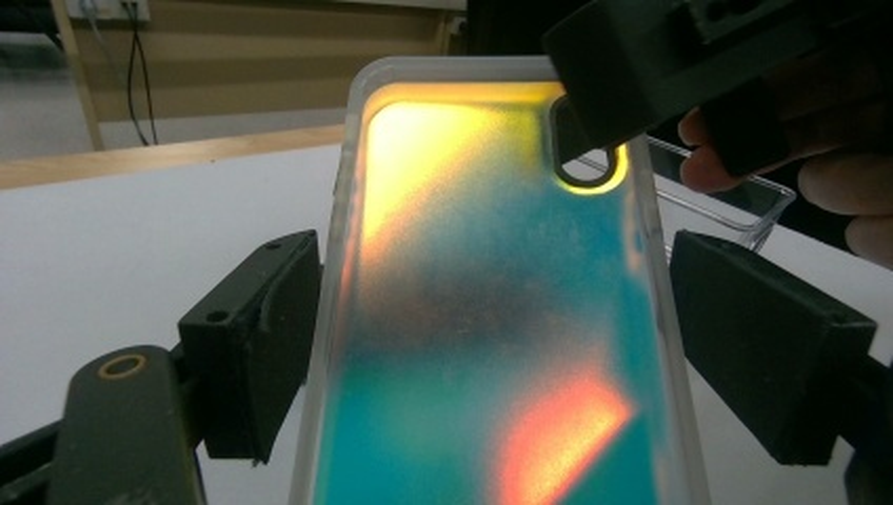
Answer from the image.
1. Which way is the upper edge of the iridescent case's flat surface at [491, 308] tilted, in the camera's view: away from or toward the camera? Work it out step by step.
Normal (right, down, forward): [-0.04, -0.34, -0.94]
Result: away
